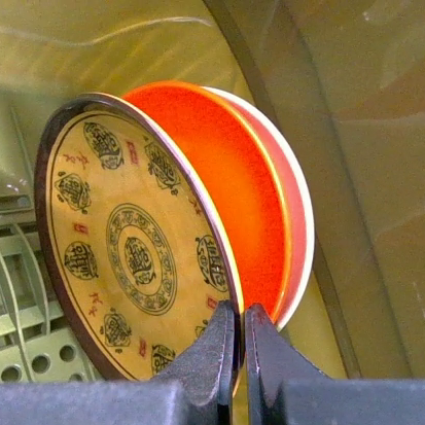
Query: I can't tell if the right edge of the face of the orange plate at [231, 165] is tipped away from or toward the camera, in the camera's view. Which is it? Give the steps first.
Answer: Normal (right, down, forward): (-0.34, 0.01, -0.94)
Result: toward the camera
